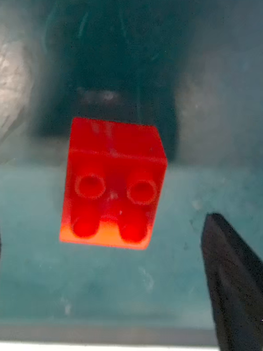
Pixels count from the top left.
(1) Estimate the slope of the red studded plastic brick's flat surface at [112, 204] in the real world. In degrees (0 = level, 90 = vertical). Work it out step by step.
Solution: Normal (right, down, forward): (0.12, 0.55, -0.82)
Up: (0.11, 0.63, -0.77)
Result: 6 degrees.
